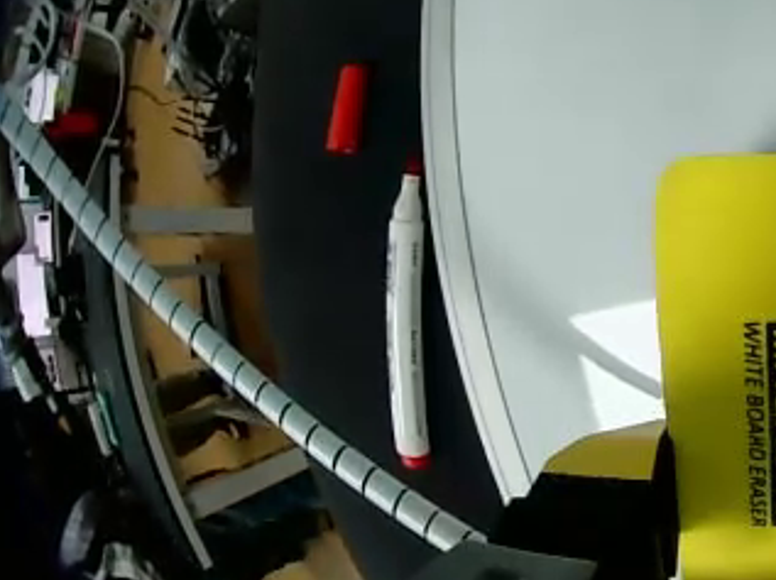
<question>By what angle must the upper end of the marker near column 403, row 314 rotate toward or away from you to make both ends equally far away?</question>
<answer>turn it 15 degrees away from me</answer>
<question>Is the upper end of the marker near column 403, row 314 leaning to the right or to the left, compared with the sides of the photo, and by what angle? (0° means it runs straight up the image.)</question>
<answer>0 degrees</answer>
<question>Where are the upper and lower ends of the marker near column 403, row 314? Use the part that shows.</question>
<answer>column 413, row 160 and column 414, row 468</answer>
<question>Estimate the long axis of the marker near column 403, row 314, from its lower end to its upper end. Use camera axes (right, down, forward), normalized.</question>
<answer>[0.04, -0.98, -0.20]</answer>
